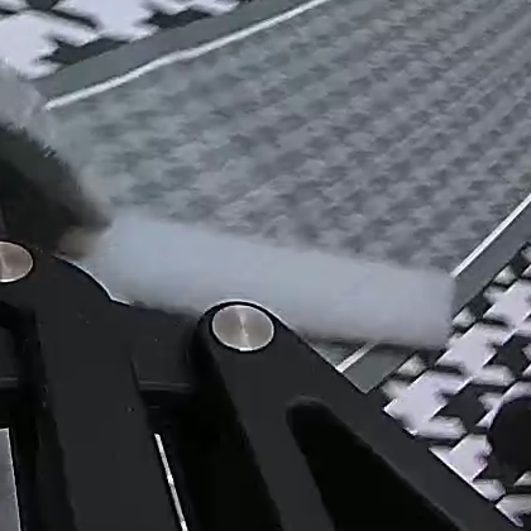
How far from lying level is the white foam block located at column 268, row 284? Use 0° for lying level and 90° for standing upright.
0 deg

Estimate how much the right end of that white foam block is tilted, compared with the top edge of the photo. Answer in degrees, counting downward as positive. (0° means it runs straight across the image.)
12

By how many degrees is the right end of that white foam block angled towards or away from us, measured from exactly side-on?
22 deg away from us

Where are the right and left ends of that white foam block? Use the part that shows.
column 455, row 315 and column 80, row 238

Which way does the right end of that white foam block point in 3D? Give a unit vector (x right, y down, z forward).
x=0.91, y=0.24, z=0.34

